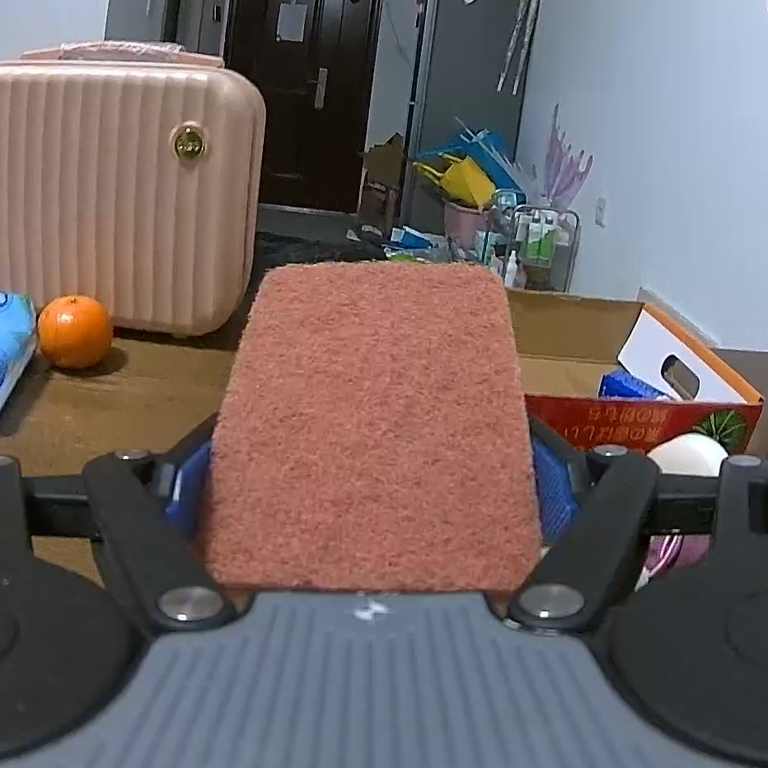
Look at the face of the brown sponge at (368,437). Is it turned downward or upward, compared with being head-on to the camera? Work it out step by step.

Normal (right, down, forward): x=-0.02, y=-0.67, z=-0.74
Result: Up

